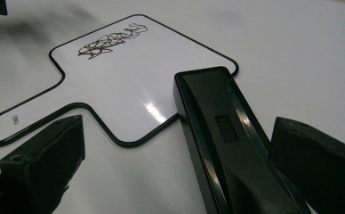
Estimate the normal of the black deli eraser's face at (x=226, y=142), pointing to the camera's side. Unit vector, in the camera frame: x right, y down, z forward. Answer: x=0.00, y=-0.62, z=-0.79
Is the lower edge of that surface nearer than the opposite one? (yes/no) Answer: yes
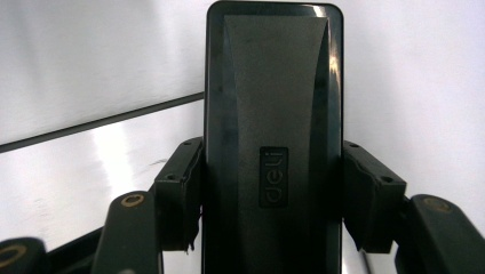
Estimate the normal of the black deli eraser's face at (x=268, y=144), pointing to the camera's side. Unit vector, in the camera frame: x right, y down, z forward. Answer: x=0.00, y=-0.01, z=-1.00
